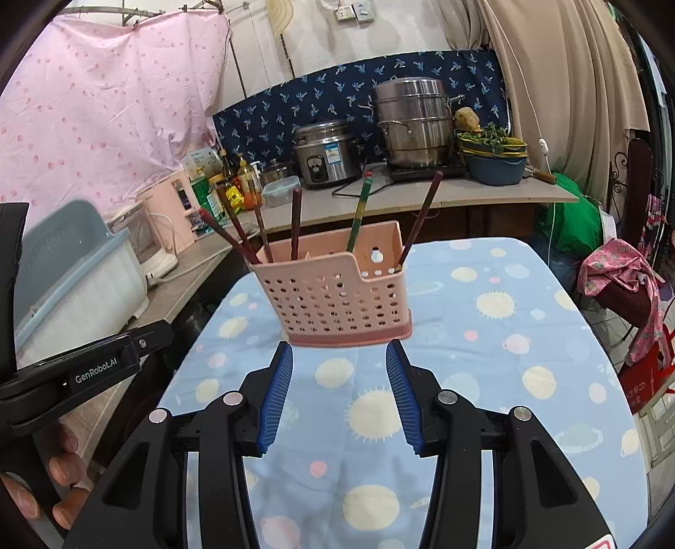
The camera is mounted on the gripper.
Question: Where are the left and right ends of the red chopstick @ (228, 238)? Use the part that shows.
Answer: (198, 210) and (258, 265)

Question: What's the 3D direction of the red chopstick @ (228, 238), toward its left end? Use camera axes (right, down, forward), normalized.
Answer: (-0.45, -0.54, -0.72)

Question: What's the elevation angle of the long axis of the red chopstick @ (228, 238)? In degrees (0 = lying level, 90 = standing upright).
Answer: 67°

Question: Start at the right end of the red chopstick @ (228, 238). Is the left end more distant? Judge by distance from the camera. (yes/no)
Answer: no

